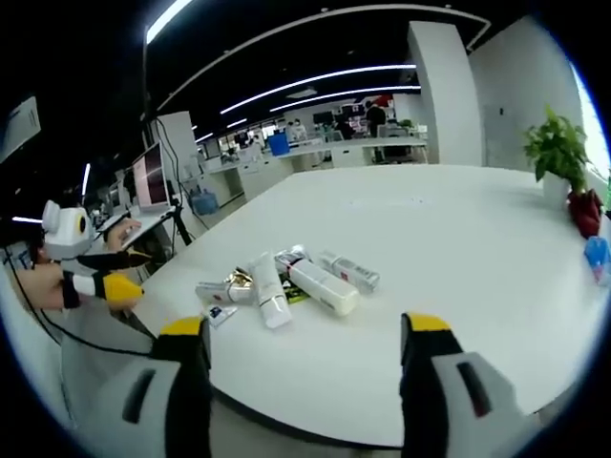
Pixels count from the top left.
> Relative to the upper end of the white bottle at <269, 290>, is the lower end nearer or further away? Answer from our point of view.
Nearer
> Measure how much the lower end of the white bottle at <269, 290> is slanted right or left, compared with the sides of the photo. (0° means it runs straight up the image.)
Right by 15°
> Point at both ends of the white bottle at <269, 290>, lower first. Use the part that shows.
<279, 326> and <259, 254>
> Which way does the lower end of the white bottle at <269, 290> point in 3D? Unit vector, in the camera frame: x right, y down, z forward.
[0.31, 0.39, -0.87]
